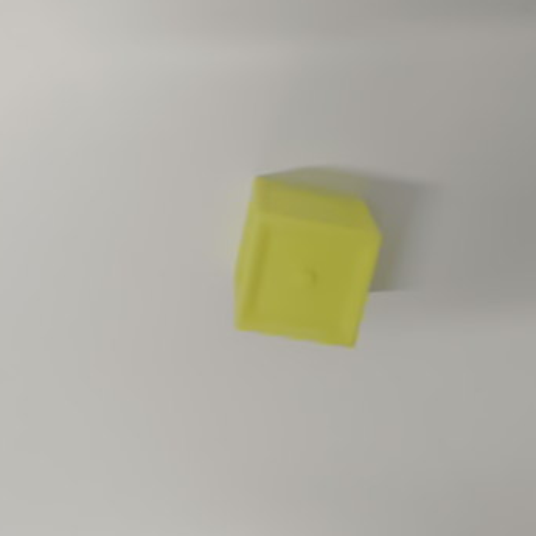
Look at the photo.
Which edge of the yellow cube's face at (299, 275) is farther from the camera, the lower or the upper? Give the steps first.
Normal (right, down, forward): (0.04, 0.36, -0.93)
Result: Lower.
